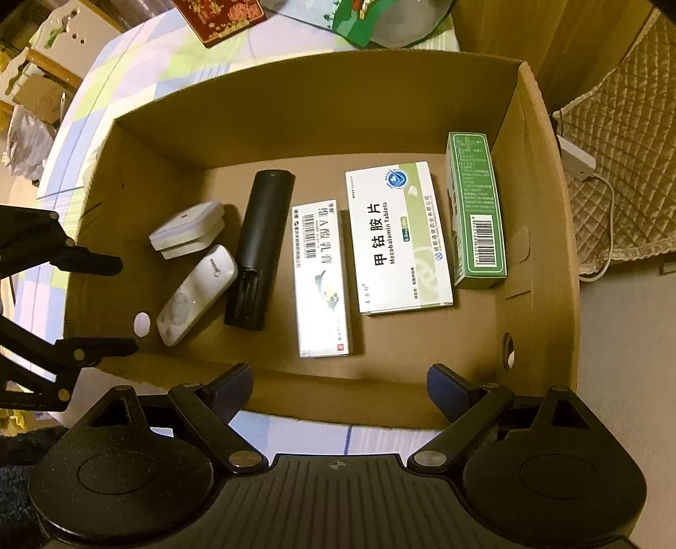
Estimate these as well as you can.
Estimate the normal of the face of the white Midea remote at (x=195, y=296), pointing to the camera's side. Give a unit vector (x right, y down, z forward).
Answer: [-0.29, -0.15, -0.95]
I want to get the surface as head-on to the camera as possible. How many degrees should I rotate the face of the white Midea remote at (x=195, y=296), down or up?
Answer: turn it 7 deg down
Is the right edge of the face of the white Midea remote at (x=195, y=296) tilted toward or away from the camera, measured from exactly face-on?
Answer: toward the camera
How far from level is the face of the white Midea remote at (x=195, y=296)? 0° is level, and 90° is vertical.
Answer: 6 deg
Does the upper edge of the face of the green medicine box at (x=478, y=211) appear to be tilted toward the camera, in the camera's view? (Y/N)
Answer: N
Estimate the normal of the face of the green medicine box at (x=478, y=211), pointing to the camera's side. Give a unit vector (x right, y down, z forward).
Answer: [-0.22, -0.18, -0.96]
